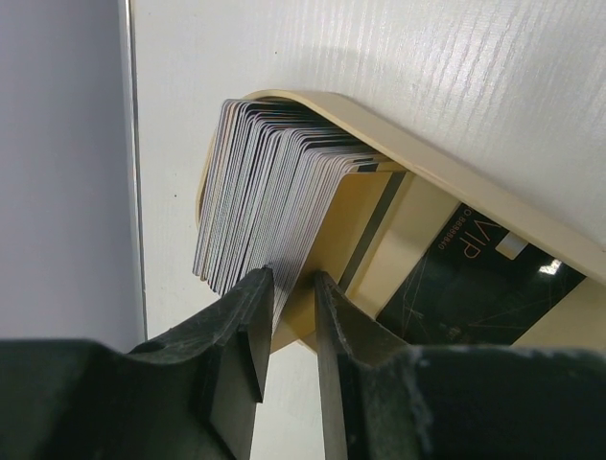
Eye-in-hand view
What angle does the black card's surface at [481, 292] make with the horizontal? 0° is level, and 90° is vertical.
5°

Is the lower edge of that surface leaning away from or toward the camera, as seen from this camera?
away from the camera

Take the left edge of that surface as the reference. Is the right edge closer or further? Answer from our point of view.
closer

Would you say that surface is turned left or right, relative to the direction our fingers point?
left

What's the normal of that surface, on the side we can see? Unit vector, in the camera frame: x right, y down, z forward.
x=-0.58, y=0.26, z=-0.77

